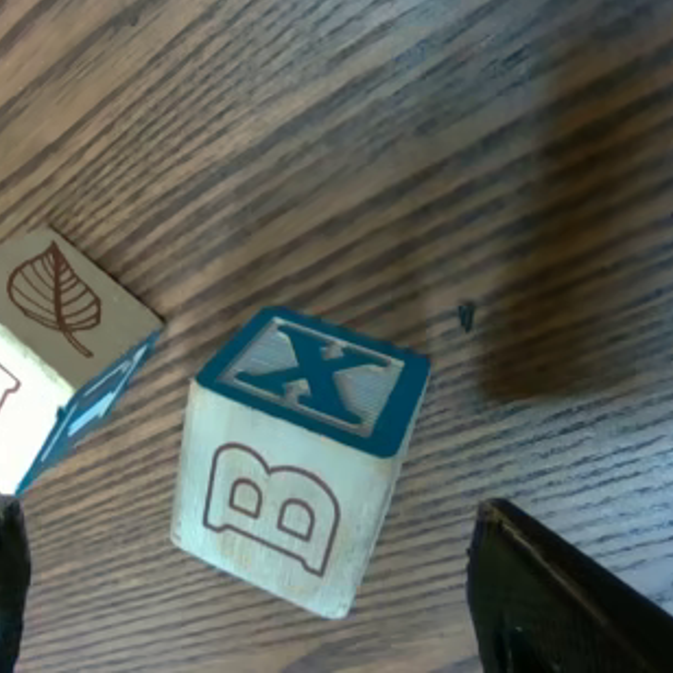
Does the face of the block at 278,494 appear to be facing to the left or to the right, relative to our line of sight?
Left
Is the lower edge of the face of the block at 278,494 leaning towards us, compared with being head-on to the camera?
Nope
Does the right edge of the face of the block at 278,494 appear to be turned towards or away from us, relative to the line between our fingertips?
Towards
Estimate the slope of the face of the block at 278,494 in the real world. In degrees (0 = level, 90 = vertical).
0°
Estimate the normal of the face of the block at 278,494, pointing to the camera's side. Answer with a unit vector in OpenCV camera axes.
(-0.29, 0.40, -0.87)
